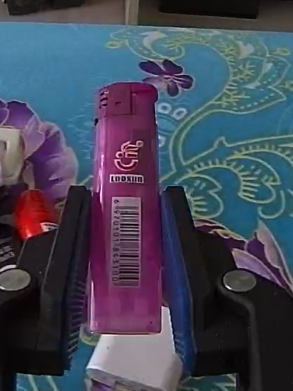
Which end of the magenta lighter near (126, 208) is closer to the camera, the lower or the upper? Lower.
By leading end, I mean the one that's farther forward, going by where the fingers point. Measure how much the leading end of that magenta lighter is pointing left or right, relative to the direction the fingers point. 0°.
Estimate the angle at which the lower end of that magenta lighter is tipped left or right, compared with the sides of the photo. 1° right.
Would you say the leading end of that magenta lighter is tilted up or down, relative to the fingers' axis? Up.
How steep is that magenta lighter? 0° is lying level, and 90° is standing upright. 9°.
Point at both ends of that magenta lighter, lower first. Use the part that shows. (127, 334) and (125, 82)
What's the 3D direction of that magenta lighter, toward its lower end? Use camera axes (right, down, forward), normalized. (0.04, 0.90, -0.44)
